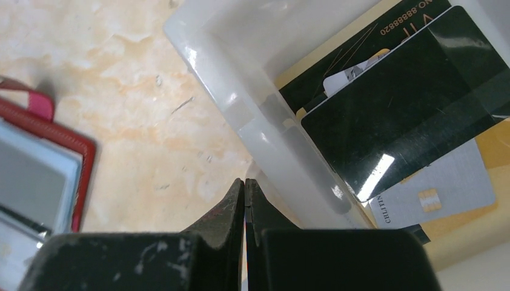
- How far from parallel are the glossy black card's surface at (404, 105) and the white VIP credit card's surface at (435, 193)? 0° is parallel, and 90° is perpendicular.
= 6°
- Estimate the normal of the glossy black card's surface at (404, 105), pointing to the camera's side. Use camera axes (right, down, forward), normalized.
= [-0.25, 0.18, -0.95]
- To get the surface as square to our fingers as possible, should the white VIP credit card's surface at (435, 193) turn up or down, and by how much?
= turn it down by 34°
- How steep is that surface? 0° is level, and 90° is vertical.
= 7°
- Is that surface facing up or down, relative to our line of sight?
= down
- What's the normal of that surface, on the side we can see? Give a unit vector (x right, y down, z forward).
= [-0.16, 0.25, -0.95]
